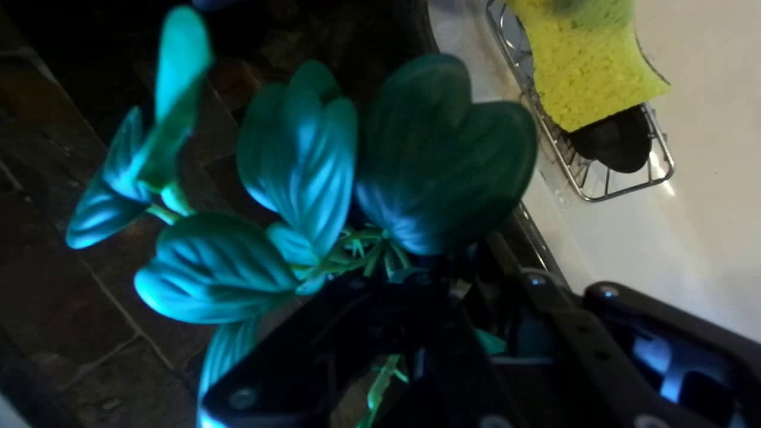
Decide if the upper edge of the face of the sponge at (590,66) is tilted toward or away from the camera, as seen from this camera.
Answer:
Toward
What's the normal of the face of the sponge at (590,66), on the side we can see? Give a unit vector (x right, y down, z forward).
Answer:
x=-0.47, y=0.52, z=-0.71
